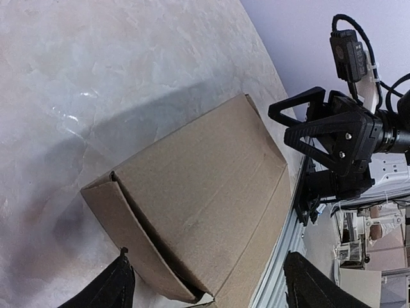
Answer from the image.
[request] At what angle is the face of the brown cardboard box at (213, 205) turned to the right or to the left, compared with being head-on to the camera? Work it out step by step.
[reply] Normal (right, down, forward): (0.68, -0.33, -0.65)
Result: to the right by 46°
